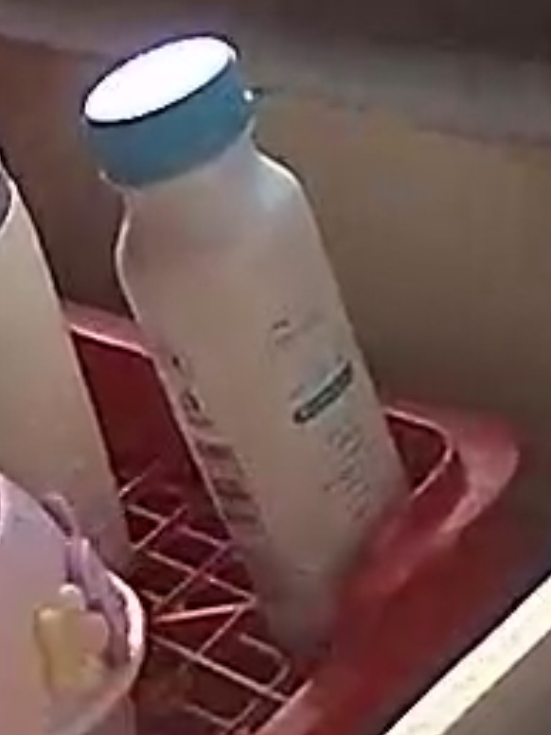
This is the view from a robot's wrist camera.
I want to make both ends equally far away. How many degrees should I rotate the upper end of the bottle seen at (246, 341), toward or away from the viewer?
Turn it 22° away from the viewer.
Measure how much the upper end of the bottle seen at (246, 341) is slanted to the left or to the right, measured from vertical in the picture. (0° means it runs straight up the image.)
20° left.
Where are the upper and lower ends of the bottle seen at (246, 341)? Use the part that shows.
(149, 50) and (357, 627)
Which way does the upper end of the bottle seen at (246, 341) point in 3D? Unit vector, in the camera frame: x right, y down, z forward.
(-0.34, -0.86, -0.38)
